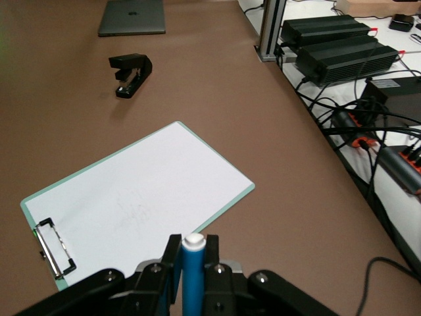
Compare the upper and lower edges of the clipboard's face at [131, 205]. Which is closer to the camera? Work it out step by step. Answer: Normal (right, down, forward): (0.03, -0.68, -0.74)
Result: The lower edge.
